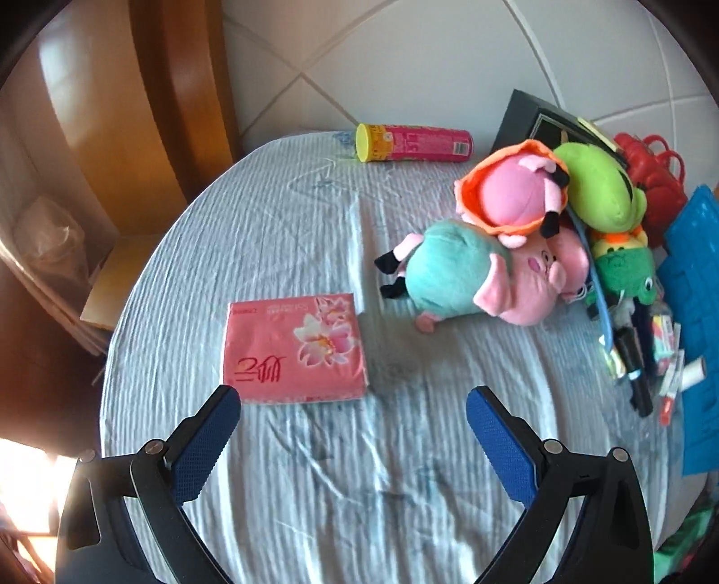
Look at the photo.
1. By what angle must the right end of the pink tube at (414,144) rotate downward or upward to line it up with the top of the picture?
Turn it 3 degrees up.
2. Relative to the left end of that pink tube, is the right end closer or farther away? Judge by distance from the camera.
Farther away.
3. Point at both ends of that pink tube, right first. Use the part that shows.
(472,149) and (355,143)
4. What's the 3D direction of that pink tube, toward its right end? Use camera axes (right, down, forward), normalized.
[0.97, -0.15, 0.21]
